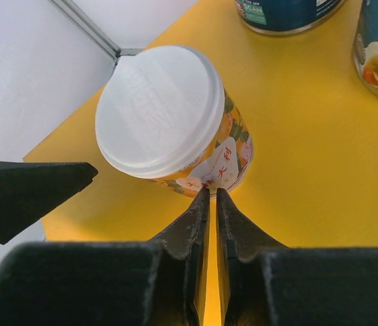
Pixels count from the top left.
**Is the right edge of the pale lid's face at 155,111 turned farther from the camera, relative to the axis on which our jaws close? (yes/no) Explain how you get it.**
Normal (right, down, forward): [-0.42, -0.25, -0.88]
Line between the fingertips: [1.00, 0.00, -0.09]
Result: no

